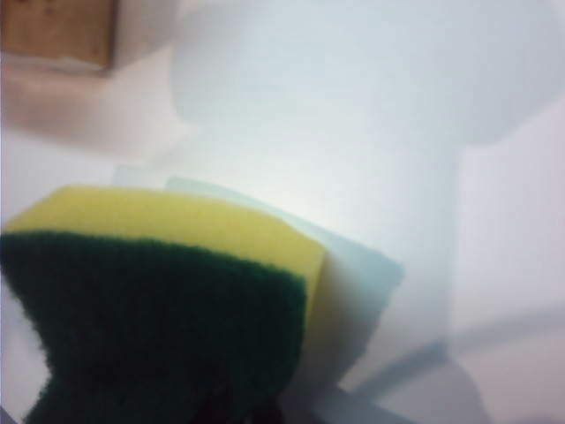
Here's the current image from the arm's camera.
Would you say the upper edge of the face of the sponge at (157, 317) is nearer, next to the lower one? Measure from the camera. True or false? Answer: true
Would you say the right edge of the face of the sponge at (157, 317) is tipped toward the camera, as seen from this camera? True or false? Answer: true
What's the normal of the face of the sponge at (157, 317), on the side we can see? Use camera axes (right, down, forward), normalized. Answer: (-0.18, 0.25, -0.95)
